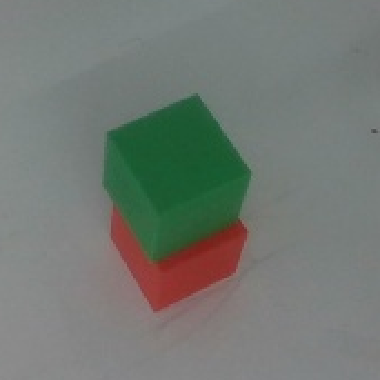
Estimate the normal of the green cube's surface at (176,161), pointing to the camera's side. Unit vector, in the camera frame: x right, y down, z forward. x=0.09, y=-0.43, z=-0.90
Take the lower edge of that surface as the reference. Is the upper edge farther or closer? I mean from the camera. farther
